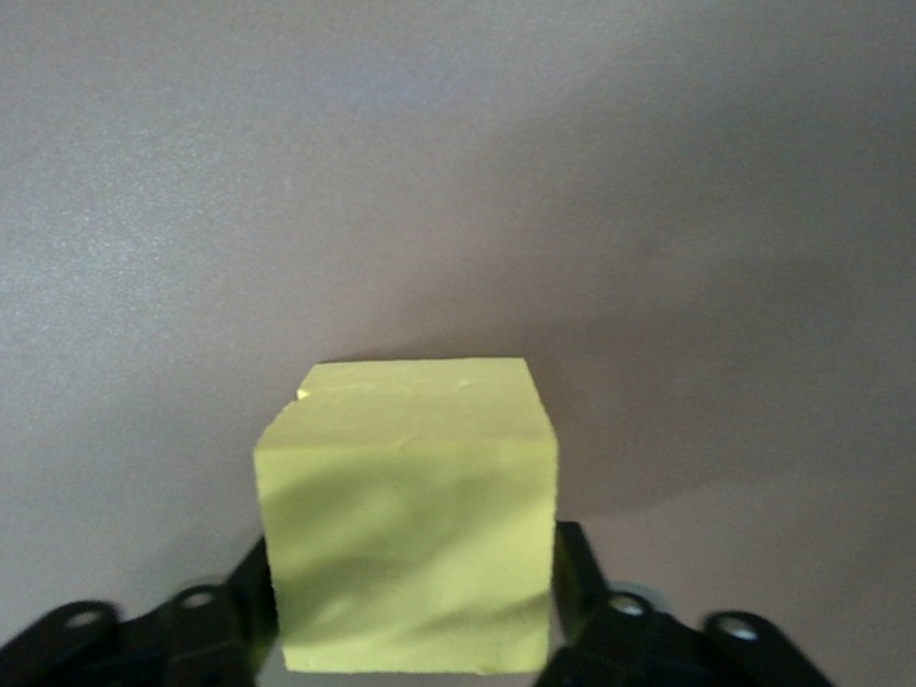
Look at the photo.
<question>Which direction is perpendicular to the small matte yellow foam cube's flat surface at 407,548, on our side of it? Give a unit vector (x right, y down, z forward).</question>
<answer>[0.00, 0.27, -0.96]</answer>
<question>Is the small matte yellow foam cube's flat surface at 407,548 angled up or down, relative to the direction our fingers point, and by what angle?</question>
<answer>11° down</answer>
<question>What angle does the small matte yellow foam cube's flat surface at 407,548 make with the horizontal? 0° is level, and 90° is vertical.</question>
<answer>0°</answer>
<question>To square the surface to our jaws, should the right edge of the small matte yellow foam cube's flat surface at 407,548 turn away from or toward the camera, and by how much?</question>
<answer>0°</answer>
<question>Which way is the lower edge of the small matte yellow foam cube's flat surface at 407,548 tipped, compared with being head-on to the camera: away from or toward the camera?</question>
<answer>Away</answer>
